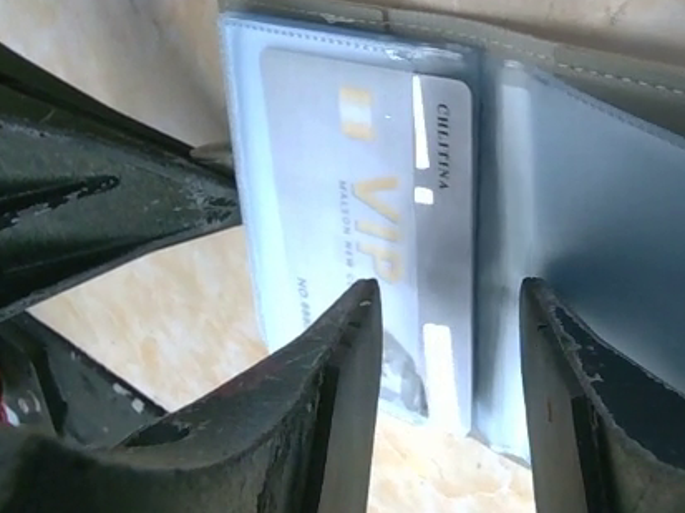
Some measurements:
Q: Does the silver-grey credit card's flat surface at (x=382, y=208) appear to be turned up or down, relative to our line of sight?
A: Down.
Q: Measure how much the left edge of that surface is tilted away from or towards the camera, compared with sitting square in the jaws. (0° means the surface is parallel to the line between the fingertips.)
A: 31 degrees away from the camera.
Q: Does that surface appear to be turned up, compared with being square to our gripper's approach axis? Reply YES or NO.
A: YES
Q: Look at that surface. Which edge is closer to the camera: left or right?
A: The right edge.
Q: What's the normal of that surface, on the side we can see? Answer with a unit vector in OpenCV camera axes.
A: [-0.64, 0.40, -0.66]
